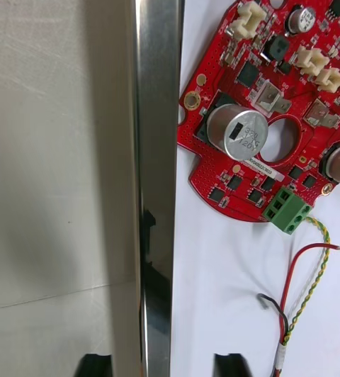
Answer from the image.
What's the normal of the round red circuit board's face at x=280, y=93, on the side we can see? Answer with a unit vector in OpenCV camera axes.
x=0.24, y=0.38, z=-0.89

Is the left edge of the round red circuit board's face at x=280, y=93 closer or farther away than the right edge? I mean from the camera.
closer

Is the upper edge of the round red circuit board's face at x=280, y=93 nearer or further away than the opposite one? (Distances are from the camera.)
nearer

